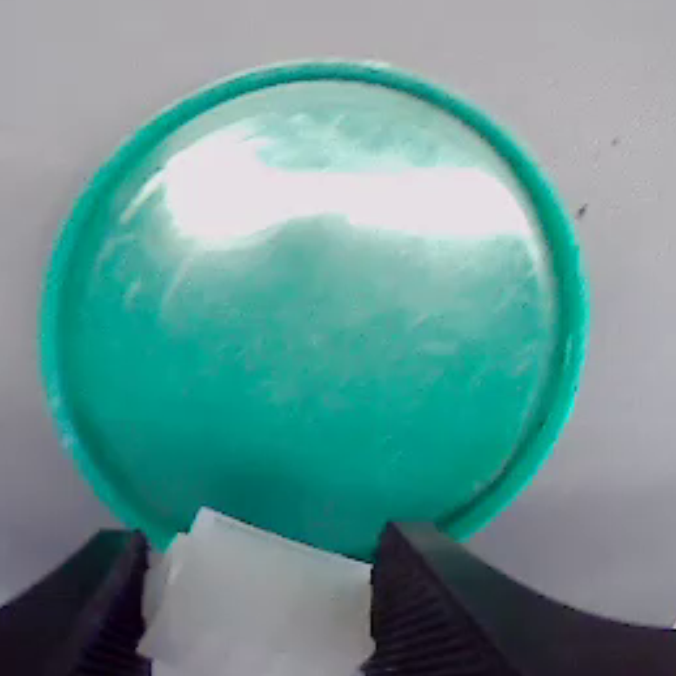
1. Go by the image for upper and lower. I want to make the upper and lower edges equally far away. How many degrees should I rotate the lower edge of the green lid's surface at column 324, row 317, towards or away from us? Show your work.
Normal (right, down, forward): [0.03, 0.23, -0.97]
Result: Turn it 11 degrees towards us
